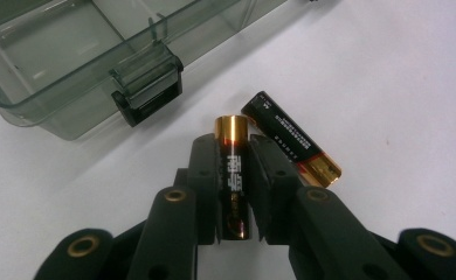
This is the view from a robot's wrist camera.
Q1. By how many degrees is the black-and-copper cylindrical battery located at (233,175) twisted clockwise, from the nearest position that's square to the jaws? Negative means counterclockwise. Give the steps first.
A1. Ends: upper (230,115); lower (236,239)
Axis, lower to upper (right, down, forward): x=-0.04, y=-0.99, z=0.15
Fingers: x=-0.07, y=-0.30, z=0.95
Result: -2

